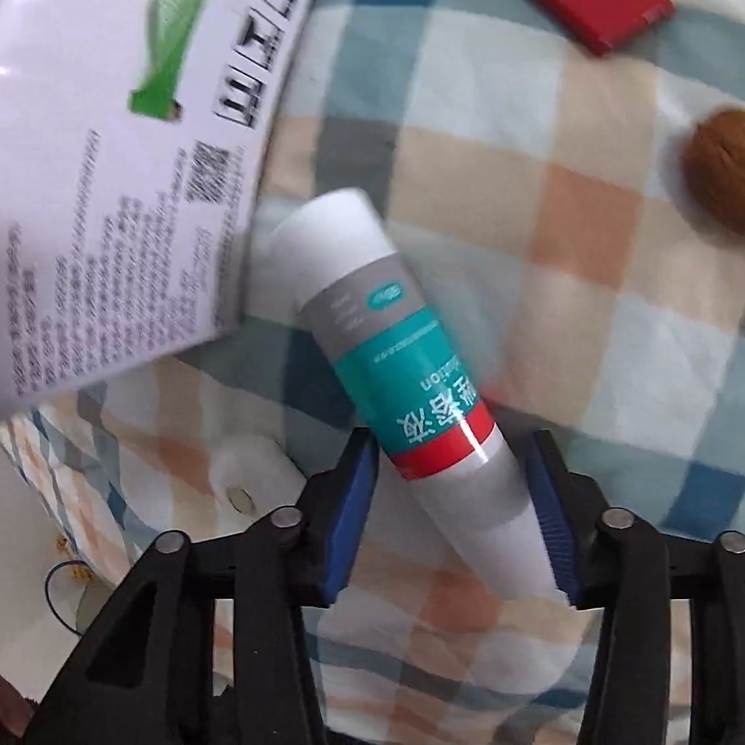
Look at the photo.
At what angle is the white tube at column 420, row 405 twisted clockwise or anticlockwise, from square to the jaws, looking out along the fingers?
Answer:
anticlockwise by 29°
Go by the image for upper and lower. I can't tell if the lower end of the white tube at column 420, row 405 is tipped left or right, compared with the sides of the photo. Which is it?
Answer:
right
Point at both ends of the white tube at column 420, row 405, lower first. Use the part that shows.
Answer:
column 539, row 602 and column 312, row 201
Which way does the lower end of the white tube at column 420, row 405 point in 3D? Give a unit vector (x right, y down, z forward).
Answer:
x=0.48, y=0.87, z=0.07
